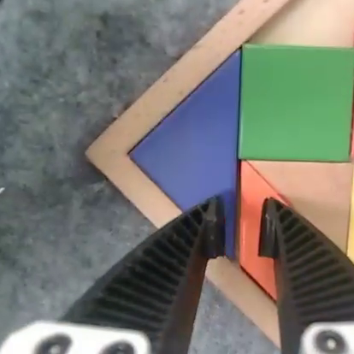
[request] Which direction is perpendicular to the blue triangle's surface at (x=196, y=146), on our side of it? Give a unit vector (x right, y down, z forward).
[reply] [-0.13, 0.20, -0.97]
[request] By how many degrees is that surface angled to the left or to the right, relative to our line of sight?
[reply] left by 5°
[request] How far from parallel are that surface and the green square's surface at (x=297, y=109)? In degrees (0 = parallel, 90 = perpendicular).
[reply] 2°
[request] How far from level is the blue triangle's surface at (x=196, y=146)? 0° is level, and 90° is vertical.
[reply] 3°
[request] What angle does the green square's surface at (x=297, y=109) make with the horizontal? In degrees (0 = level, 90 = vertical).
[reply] 2°
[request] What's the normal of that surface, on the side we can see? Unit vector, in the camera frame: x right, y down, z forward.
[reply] [-0.16, 0.18, -0.97]
